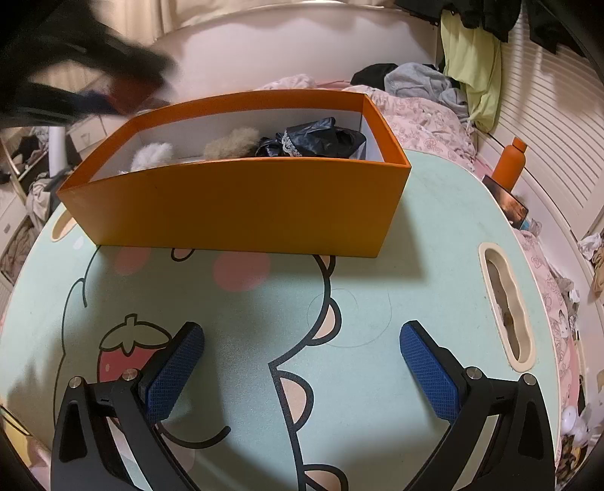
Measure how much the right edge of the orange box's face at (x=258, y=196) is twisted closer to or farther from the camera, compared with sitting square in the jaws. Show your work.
Normal (right, down, forward): (-0.07, 0.78, -0.62)
Line between the fingertips: (1.00, 0.00, 0.00)
Result: 4° closer to the camera
